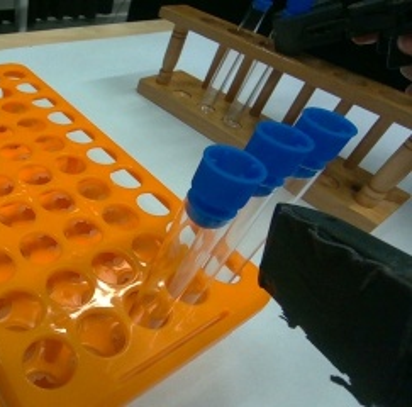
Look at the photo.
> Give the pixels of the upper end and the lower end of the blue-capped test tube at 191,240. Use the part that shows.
242,150 and 141,325
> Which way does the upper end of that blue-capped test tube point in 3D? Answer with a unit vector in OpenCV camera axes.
(0.34, -0.66, -0.67)
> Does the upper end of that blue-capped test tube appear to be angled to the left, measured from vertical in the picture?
No.
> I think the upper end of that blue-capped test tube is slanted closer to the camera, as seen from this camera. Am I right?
Yes.
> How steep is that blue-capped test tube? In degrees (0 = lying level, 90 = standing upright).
84°.
